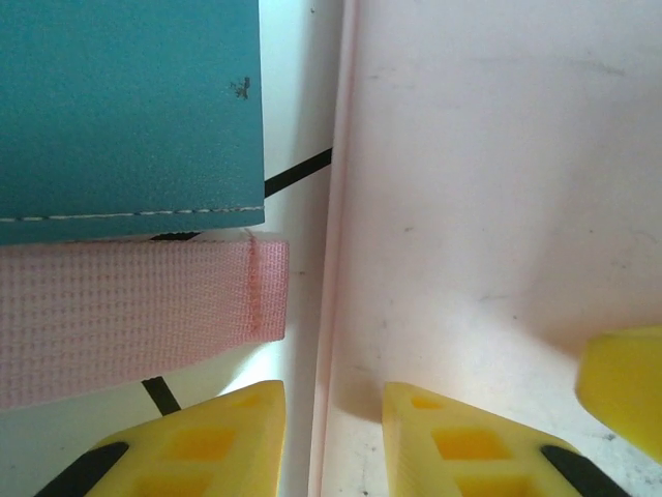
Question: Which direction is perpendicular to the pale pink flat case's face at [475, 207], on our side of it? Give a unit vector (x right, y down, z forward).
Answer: x=-0.12, y=0.06, z=-0.99

